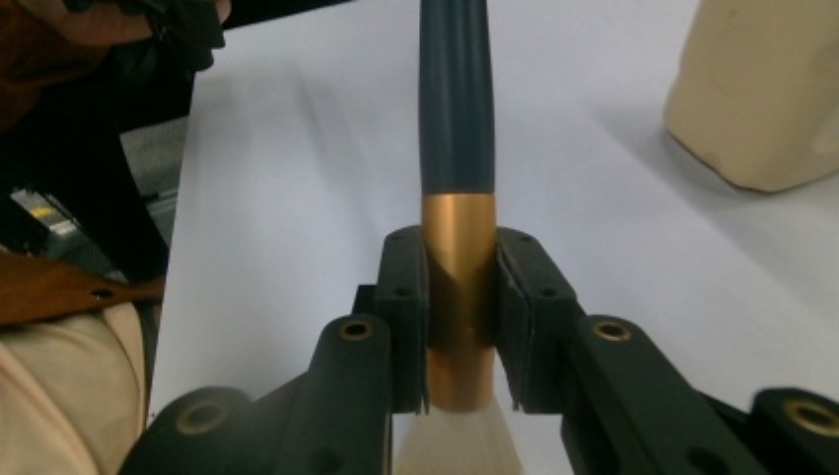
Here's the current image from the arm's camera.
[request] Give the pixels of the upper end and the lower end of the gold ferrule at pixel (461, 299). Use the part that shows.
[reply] (460, 194) and (462, 410)
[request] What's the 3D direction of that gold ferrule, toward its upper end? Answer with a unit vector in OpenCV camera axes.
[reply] x=-0.03, y=-0.97, z=-0.22
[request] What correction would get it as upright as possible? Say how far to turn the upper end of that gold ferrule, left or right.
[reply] turn it 7° left
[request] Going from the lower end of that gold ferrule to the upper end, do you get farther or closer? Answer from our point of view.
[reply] closer
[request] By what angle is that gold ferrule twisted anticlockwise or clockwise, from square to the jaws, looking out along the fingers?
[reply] 2° anticlockwise
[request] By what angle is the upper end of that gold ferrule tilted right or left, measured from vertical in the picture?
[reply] 1° left
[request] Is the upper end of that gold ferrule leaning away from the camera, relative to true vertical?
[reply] yep
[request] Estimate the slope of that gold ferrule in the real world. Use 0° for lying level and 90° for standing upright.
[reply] 52°
